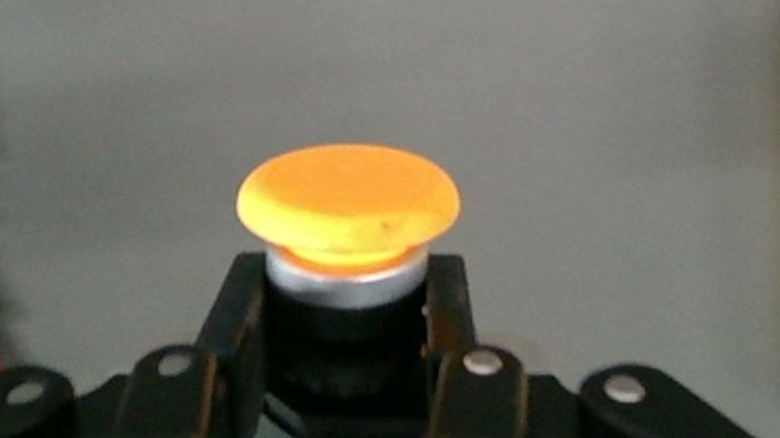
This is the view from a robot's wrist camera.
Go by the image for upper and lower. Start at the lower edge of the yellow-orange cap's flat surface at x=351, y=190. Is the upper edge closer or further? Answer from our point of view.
further
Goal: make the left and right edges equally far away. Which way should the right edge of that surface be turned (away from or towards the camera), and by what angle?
0 degrees
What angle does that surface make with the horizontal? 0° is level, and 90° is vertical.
89 degrees
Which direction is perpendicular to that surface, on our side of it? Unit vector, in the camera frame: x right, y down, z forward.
[0.02, -0.85, -0.52]
